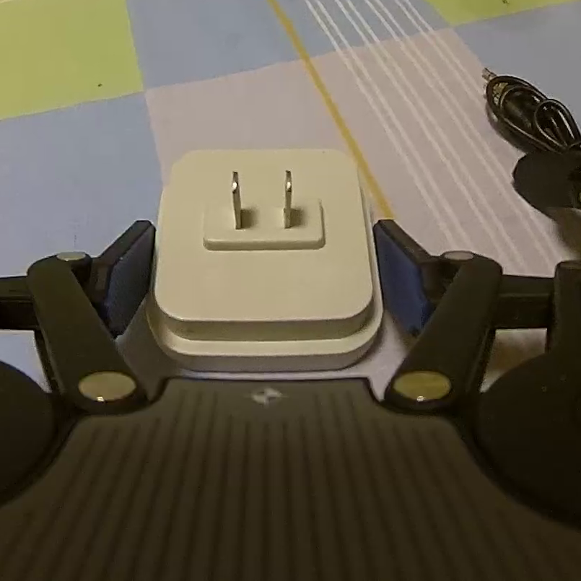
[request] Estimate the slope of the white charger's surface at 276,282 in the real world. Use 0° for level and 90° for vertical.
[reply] 1 degree
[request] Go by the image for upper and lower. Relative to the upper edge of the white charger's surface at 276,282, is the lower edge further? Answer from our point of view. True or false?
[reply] false
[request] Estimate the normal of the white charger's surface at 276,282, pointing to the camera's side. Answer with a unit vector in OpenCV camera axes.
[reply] x=0.02, y=-0.40, z=-0.92
